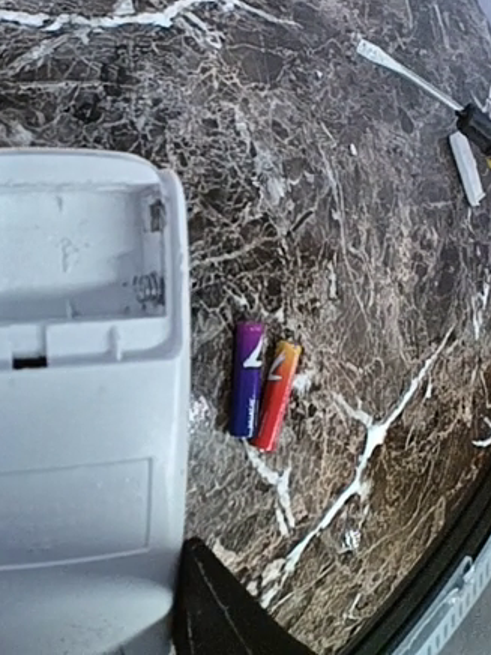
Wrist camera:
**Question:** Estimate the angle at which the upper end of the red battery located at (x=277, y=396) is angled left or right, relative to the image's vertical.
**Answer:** Right by 13°.

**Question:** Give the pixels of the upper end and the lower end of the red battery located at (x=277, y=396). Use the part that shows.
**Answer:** (x=288, y=342) and (x=263, y=450)

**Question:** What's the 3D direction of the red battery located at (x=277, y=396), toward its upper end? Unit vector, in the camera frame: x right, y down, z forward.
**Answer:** x=0.20, y=-0.96, z=0.20

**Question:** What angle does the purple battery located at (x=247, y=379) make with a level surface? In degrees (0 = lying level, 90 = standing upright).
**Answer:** 1°.

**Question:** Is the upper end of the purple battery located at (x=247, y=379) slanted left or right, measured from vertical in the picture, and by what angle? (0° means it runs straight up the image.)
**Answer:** Right by 4°.

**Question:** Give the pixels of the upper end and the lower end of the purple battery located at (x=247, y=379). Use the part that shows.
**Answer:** (x=250, y=322) and (x=242, y=437)

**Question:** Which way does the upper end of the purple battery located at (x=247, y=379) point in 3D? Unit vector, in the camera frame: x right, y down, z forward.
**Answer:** x=0.04, y=-1.00, z=0.02

